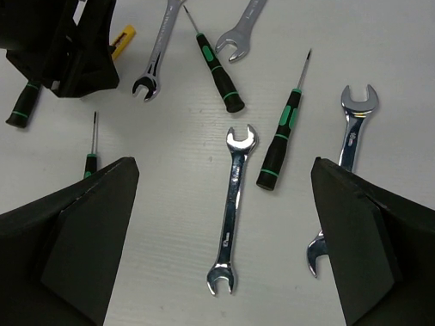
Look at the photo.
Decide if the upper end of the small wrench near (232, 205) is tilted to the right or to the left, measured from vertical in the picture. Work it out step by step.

Ends: upper (243, 124); lower (218, 296)
Result: Right.

